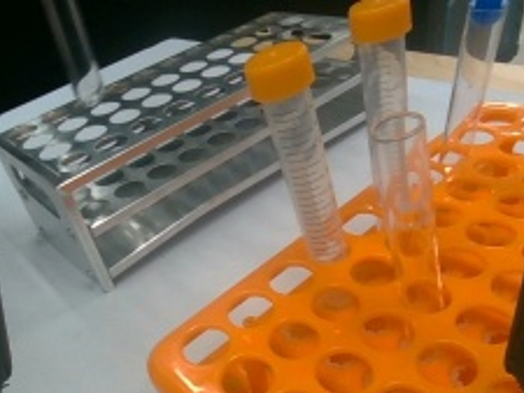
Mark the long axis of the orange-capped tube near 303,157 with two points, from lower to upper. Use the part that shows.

331,260 and 271,46

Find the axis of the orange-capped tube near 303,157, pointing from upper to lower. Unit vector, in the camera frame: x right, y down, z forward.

(0.29, 0.79, 0.55)

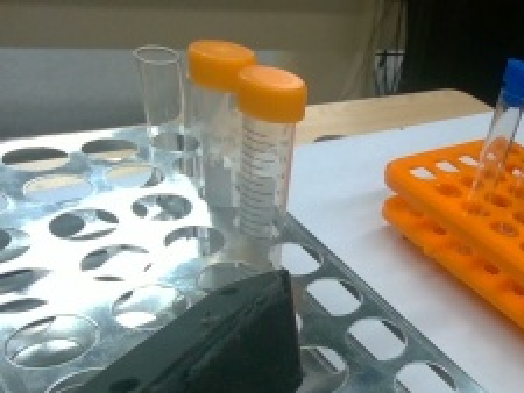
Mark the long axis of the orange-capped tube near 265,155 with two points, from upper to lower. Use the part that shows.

272,68 and 259,238

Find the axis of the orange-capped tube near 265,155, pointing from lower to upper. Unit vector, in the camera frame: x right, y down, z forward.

(0.08, -0.82, -0.57)

